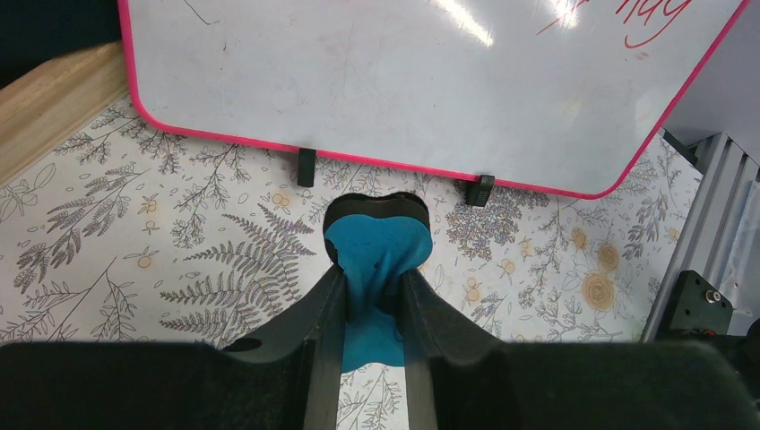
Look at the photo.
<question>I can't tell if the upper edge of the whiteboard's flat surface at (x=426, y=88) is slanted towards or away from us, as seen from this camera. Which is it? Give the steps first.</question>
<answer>Normal (right, down, forward): x=0.12, y=0.60, z=-0.79
Result: towards</answer>
